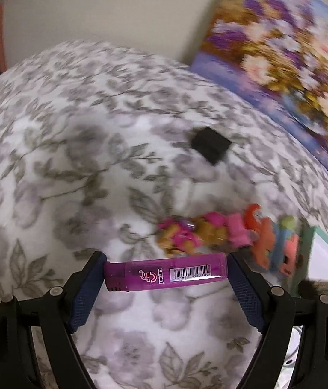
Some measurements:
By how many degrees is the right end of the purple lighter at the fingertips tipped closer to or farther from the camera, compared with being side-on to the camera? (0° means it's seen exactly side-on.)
1 degree farther
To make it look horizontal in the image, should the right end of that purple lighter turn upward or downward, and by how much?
turn it 6 degrees down
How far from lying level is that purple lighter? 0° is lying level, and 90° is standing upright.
11 degrees
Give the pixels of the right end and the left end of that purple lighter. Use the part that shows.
x=227, y=265 and x=104, y=278
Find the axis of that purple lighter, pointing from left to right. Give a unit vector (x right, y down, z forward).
x=0.99, y=-0.09, z=0.05
